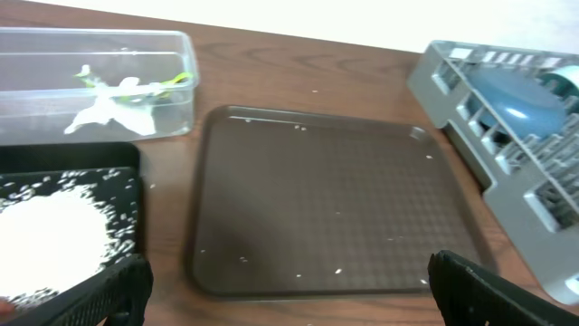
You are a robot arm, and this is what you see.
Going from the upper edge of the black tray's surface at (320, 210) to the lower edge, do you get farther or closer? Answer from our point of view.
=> closer
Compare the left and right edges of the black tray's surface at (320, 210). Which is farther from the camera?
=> right
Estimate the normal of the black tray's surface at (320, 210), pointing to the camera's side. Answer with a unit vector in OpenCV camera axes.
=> (0.19, -0.62, -0.76)
